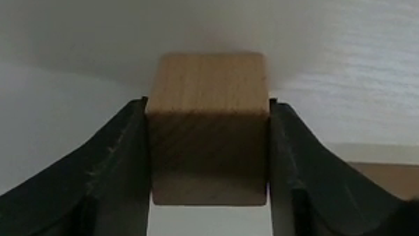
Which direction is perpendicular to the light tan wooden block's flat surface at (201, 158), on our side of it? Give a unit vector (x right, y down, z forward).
x=-0.11, y=0.52, z=-0.85
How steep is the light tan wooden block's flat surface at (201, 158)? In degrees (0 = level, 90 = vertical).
4 degrees
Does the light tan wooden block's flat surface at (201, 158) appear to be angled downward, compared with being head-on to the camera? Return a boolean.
true
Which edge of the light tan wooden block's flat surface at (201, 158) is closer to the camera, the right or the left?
the right edge
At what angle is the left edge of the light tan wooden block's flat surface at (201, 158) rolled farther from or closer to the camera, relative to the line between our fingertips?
4 degrees farther from the camera
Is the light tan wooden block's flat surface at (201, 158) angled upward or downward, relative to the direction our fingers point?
upward
